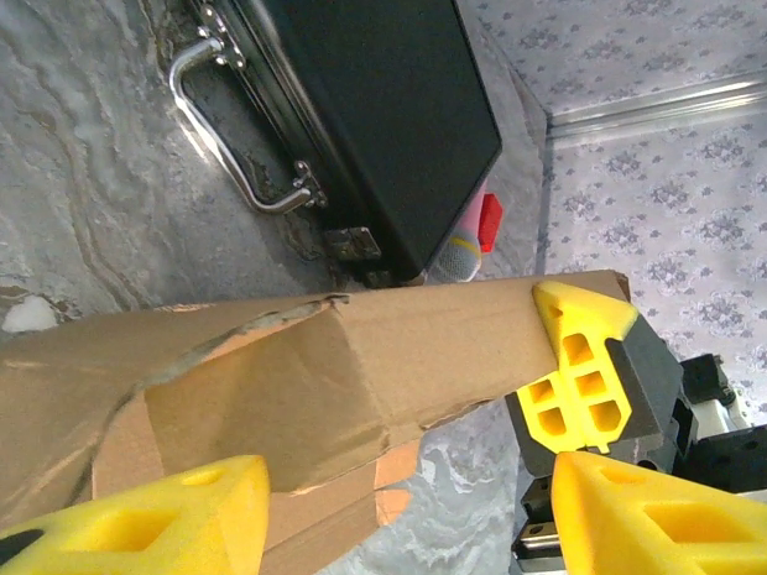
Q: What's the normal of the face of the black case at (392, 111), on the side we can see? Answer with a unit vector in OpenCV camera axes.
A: (0.77, -0.01, -0.63)
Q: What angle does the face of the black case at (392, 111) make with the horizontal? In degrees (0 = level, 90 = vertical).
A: 1 degree
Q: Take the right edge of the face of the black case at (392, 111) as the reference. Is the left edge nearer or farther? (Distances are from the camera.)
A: Nearer
